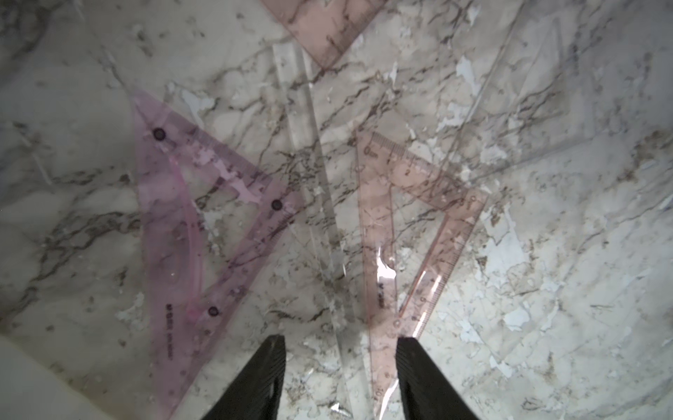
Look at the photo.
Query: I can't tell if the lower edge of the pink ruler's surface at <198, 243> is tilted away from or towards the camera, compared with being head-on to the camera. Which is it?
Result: away from the camera
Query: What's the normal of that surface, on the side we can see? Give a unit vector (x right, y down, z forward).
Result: [0.13, 0.16, -0.98]
